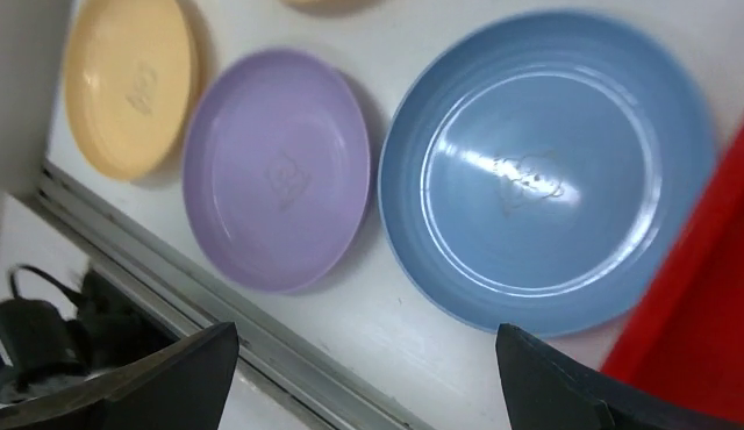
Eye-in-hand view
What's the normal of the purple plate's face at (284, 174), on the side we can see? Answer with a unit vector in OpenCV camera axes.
(-0.48, -0.02, -0.88)
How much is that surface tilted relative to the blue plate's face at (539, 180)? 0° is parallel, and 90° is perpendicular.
1°
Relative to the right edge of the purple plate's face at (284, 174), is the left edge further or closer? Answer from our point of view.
further
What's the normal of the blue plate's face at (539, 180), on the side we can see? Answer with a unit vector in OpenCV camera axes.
(-0.48, -0.04, -0.88)
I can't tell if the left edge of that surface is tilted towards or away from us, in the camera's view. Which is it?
away from us
